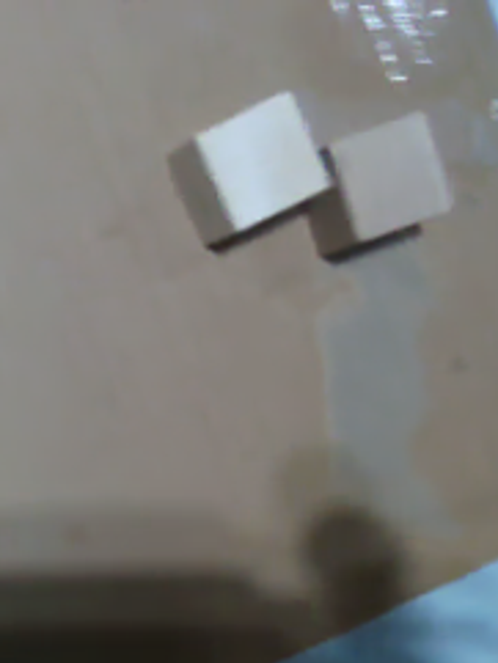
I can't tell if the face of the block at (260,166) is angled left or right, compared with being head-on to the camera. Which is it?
right
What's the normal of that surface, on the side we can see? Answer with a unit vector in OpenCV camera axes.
(0.32, -0.07, -0.94)
